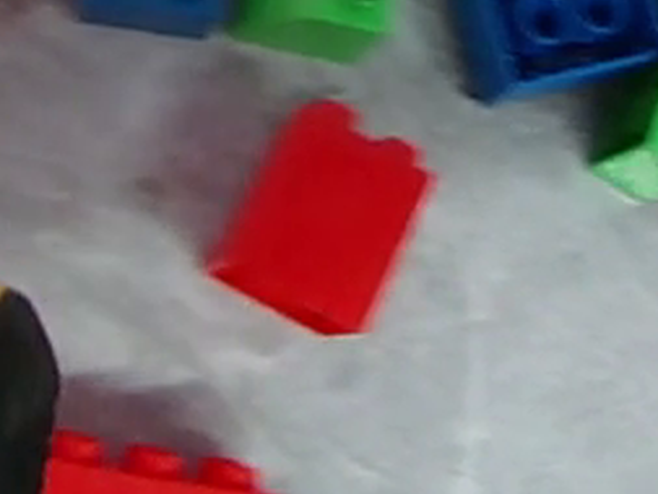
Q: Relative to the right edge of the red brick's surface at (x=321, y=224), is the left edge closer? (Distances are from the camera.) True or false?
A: True
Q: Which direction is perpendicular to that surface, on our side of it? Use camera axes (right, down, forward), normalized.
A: (0.27, -0.10, -0.96)
